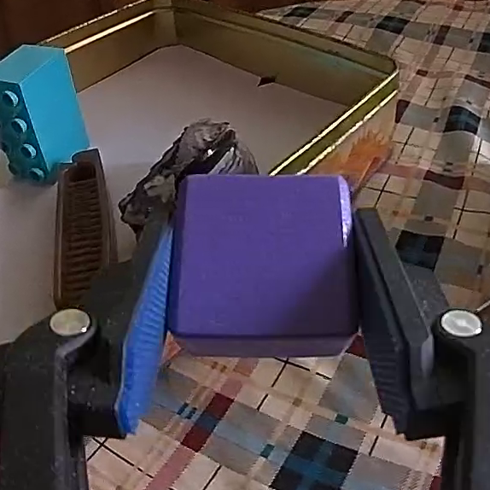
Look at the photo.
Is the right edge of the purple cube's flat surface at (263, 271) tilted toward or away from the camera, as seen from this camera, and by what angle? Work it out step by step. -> Normal (right, down, forward): x=-0.05, y=-0.37, z=-0.93
Result: Toward by 1 degree
